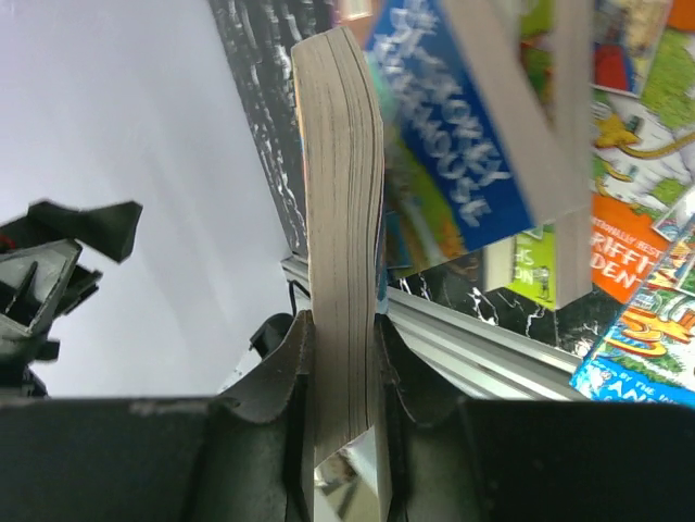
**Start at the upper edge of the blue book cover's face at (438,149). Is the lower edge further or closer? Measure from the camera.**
further

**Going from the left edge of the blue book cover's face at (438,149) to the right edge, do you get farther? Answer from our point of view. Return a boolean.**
false

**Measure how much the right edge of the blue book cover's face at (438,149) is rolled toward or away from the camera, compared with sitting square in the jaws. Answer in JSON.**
{"direction": "toward", "degrees": 62}

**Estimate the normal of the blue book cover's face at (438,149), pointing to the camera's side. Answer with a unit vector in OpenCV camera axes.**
[-0.88, 0.33, -0.33]

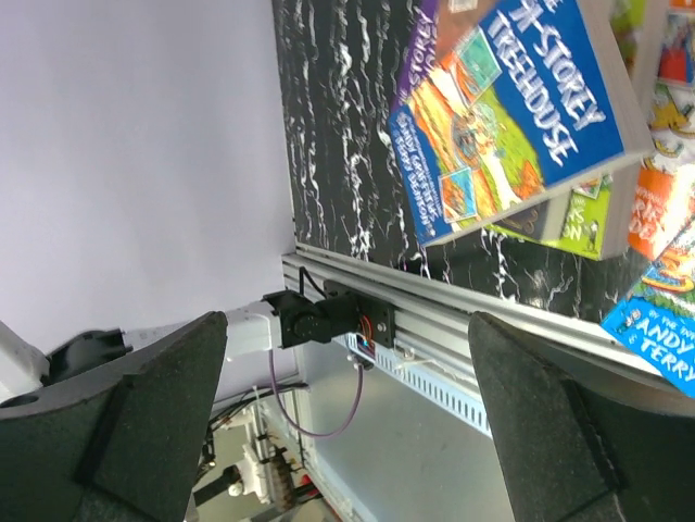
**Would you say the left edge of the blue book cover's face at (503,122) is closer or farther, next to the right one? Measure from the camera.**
farther

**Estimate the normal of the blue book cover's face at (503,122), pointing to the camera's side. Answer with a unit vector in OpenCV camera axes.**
[-0.89, 0.14, -0.43]

